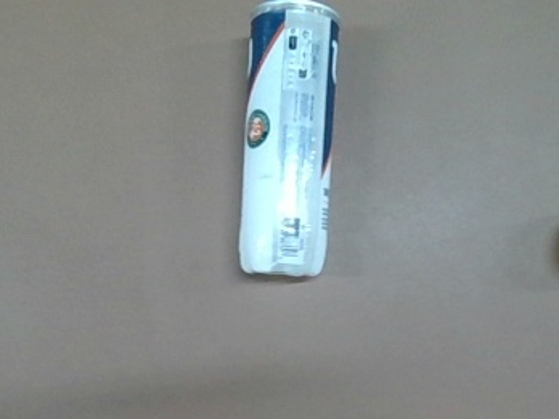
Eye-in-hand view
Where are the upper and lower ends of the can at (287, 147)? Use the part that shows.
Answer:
(296, 0) and (279, 275)
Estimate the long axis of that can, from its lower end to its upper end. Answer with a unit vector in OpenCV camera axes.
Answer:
[0.06, -0.99, 0.08]
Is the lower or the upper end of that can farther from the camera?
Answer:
The upper end
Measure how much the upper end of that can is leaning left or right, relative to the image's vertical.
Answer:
Right by 4°
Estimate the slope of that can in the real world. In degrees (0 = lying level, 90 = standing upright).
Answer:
2°
